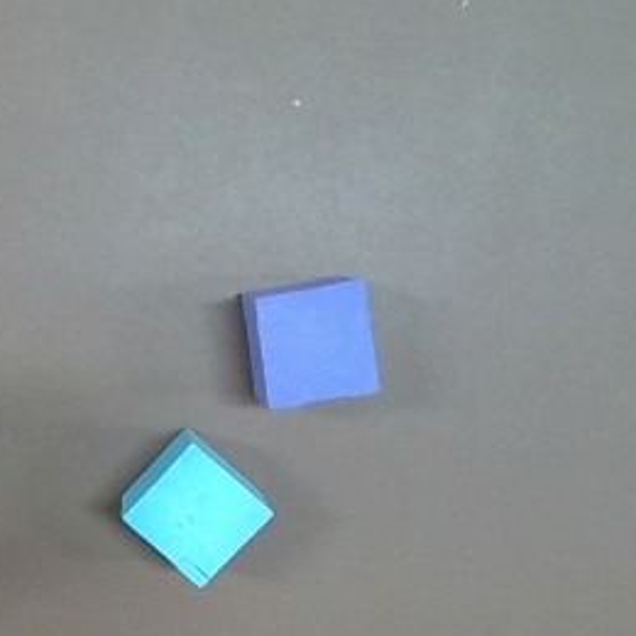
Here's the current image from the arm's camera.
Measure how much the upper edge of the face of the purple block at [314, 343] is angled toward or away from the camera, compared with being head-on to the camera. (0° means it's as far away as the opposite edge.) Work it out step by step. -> Normal (right, down, forward): (0.19, 0.04, -0.98)
Result: Toward by 4 degrees.
